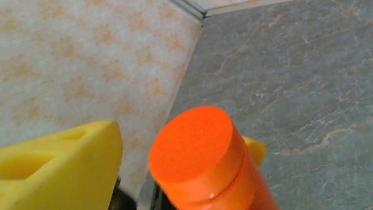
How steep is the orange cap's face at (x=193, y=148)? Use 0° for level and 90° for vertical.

28°

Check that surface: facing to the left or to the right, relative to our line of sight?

to the left

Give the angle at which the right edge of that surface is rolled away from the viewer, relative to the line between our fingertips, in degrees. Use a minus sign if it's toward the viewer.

-16

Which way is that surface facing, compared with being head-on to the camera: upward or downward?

upward

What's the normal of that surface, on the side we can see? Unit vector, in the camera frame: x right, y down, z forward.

x=-0.40, y=-0.66, z=-0.64

